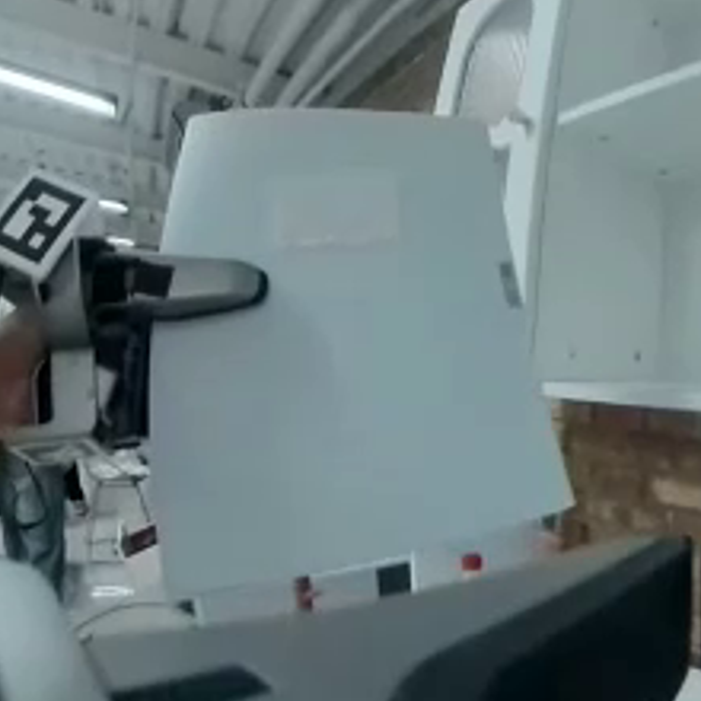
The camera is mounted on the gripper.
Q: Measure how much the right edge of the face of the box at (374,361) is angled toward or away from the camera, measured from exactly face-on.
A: 3° toward.
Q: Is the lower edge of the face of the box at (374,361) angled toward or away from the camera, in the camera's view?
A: Toward.
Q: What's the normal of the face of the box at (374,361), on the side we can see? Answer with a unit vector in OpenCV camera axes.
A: x=-0.09, y=-0.32, z=-0.94
